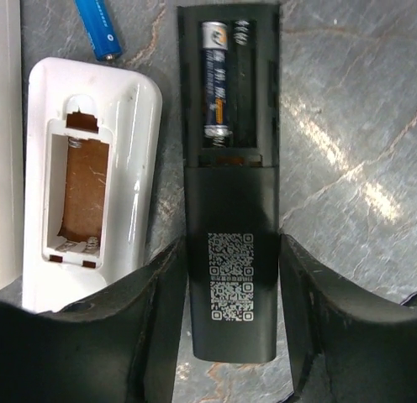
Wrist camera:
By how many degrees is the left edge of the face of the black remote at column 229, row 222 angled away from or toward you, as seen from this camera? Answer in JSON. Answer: {"direction": "away", "degrees": 4}
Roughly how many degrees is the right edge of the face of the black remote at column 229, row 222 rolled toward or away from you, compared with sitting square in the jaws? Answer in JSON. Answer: {"direction": "toward", "degrees": 3}
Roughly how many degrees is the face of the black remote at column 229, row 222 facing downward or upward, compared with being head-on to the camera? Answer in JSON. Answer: {"direction": "down", "degrees": 11}
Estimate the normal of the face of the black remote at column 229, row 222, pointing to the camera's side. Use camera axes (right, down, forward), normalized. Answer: x=-0.13, y=0.13, z=-0.98
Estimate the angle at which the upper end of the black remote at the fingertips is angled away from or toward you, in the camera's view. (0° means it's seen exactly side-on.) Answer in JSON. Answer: {"direction": "toward", "degrees": 7}
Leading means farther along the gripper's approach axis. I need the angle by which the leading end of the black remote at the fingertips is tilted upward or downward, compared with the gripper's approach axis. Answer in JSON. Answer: {"direction": "up", "degrees": 48}
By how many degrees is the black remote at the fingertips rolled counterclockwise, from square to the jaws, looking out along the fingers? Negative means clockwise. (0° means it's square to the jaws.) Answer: 0
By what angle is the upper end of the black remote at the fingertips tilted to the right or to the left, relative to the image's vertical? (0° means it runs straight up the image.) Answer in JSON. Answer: {"direction": "none", "degrees": 0}
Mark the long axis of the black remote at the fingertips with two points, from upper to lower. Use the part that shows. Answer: column 229, row 2 and column 232, row 363
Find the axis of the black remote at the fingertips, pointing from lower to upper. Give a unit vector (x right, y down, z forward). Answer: x=-0.02, y=-0.99, z=-0.13
